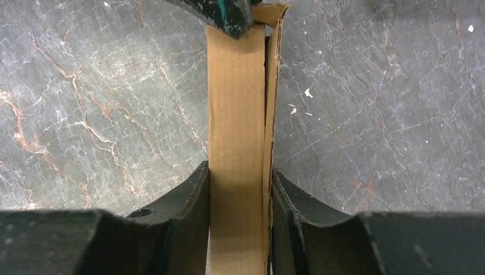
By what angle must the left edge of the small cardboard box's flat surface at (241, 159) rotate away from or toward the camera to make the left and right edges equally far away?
0°.
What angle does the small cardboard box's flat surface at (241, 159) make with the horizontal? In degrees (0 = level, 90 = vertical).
5°.
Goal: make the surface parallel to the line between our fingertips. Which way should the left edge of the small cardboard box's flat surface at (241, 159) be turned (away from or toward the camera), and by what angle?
0°.
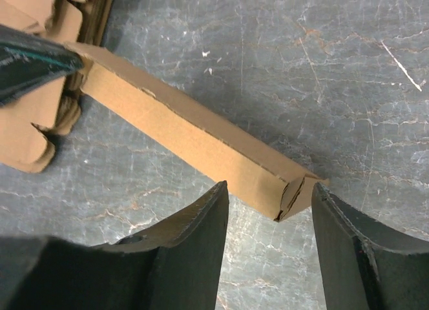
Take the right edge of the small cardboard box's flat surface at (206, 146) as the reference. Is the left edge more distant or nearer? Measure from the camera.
More distant.
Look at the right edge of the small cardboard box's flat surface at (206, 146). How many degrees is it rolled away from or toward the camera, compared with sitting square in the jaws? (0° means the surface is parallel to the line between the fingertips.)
Toward by 24°.
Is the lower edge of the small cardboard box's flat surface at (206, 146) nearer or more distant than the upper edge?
More distant.
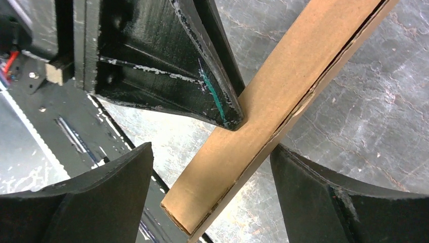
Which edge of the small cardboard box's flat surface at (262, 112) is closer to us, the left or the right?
Right.
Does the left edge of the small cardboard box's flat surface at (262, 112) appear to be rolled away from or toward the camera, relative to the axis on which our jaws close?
Away.
